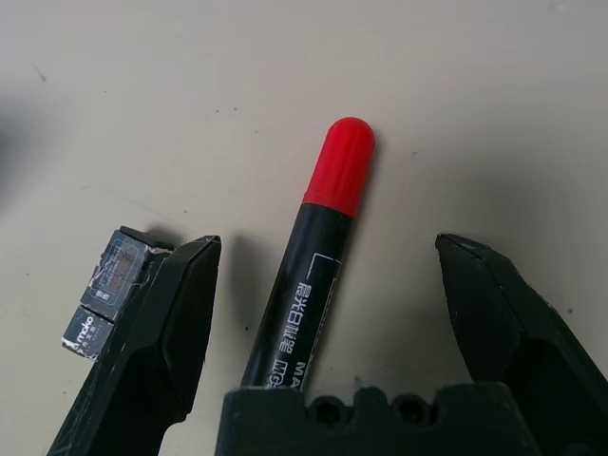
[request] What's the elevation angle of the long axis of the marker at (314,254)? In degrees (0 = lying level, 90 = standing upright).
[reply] 1 deg
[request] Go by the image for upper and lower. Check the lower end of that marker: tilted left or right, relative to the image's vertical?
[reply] left
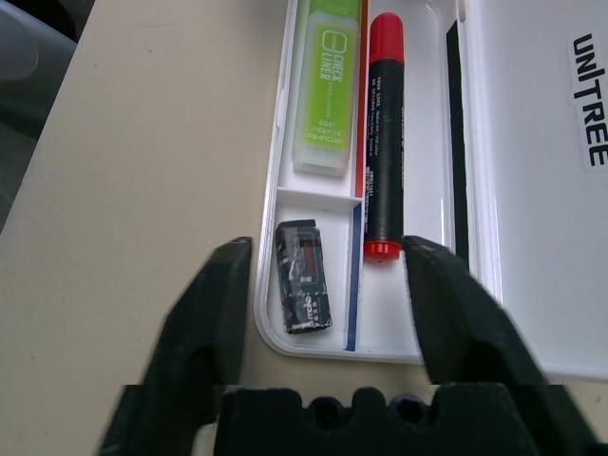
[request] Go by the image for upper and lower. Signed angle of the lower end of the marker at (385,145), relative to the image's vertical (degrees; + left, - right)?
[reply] 1
